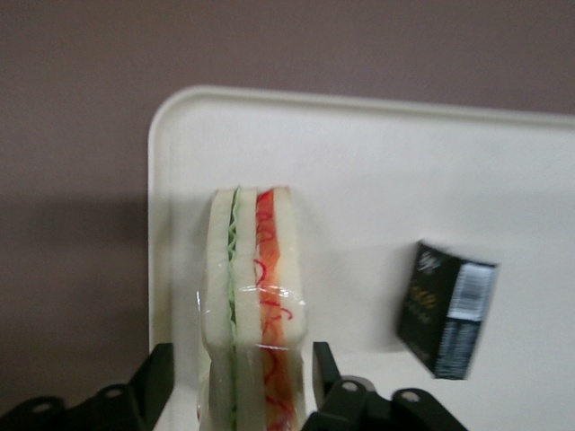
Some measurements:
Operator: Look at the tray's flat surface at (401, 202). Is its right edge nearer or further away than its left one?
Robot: further away
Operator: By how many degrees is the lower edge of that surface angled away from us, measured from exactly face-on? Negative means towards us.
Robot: 5
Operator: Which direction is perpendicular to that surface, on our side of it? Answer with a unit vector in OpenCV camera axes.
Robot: x=0.11, y=0.11, z=-0.99
